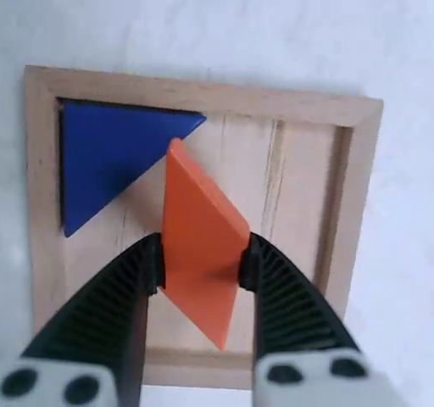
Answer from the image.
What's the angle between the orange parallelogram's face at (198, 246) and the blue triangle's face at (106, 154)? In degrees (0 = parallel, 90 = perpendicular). 19 degrees
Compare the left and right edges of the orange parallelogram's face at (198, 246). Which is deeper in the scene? Left
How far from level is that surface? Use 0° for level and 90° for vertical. 17 degrees
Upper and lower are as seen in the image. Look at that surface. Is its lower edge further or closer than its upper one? Further
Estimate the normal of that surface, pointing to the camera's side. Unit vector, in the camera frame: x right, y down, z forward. [-0.11, 0.46, -0.88]
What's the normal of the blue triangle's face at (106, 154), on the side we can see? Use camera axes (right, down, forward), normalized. [0.03, 0.18, -0.98]
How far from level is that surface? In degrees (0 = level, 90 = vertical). 2 degrees
